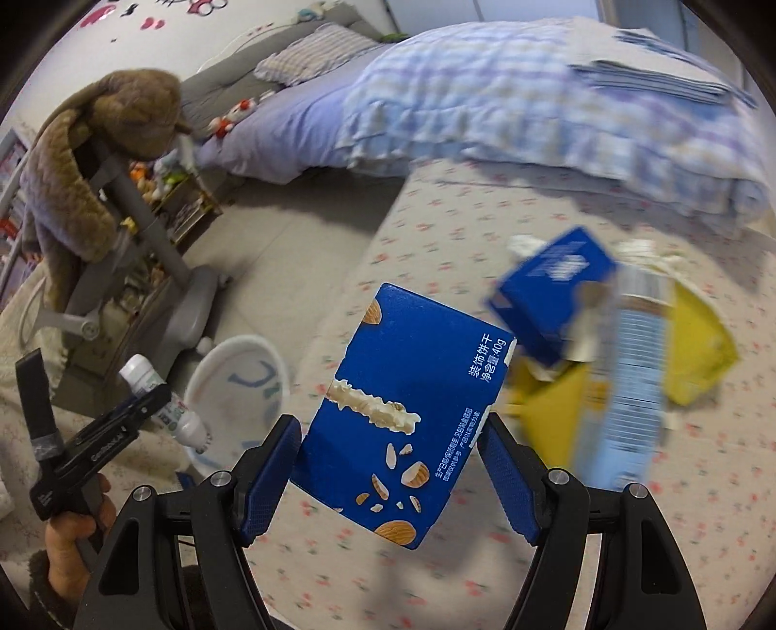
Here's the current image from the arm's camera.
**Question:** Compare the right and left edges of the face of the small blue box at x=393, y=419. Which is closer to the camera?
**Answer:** Right.

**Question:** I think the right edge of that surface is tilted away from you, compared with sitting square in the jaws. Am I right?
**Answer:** No.

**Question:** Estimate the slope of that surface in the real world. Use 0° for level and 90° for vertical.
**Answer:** 17 degrees.

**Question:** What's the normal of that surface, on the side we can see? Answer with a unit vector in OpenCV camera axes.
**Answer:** [-0.17, -0.31, -0.94]

